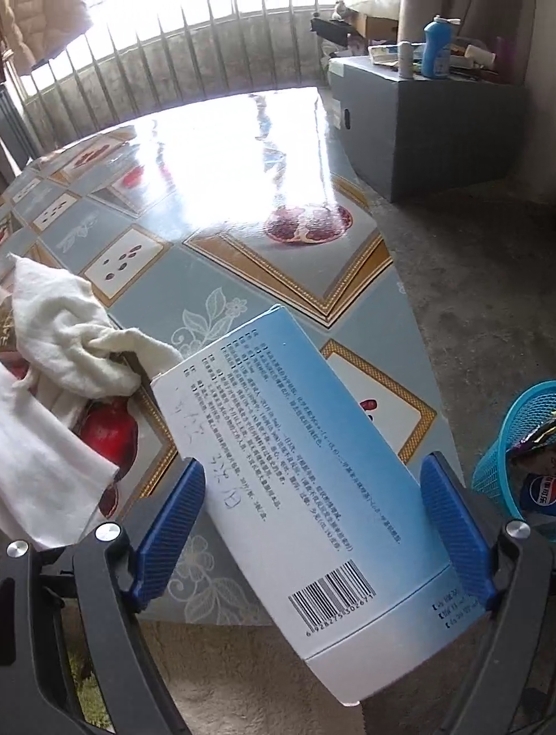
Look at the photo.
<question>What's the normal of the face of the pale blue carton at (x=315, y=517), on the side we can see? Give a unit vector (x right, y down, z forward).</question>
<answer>[-0.13, -0.50, -0.86]</answer>
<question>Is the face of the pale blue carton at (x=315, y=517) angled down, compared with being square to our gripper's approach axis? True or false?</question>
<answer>False.</answer>
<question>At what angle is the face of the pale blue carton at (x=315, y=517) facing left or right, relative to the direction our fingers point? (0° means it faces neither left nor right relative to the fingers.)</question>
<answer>4° left.</answer>
